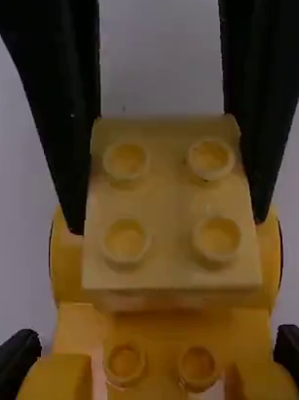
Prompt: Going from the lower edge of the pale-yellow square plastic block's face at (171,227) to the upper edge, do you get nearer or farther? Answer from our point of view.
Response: farther

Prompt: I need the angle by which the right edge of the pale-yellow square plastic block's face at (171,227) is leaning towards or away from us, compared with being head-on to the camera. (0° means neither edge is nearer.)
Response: 0 degrees

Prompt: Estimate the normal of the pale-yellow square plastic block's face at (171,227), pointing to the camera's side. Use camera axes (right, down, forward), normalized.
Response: x=-0.06, y=-0.32, z=-0.95

